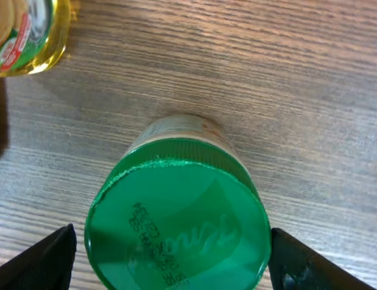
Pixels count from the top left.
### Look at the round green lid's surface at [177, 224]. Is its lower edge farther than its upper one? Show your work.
Normal (right, down, forward): (0.03, 0.21, -0.98)
Result: yes

